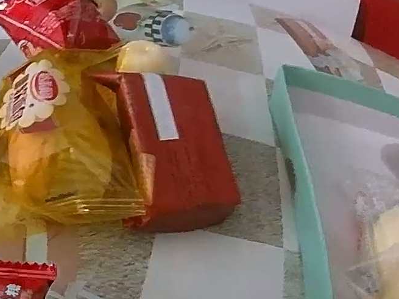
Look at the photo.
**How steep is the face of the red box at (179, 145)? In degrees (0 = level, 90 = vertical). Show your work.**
Normal (right, down, forward): (0.37, -0.39, -0.84)
Up: (0.21, -0.70, -0.68)
Result: 22 deg

